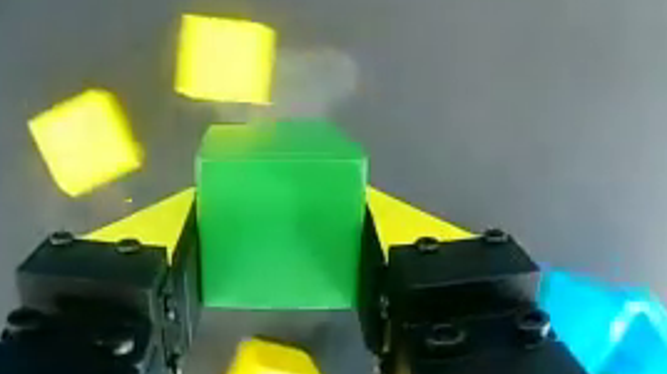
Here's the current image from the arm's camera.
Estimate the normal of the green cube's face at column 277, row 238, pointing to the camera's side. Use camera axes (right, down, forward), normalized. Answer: [0.09, 0.22, -0.97]
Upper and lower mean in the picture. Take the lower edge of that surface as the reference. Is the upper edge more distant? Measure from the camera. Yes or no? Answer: no
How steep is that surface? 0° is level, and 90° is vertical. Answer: 9 degrees
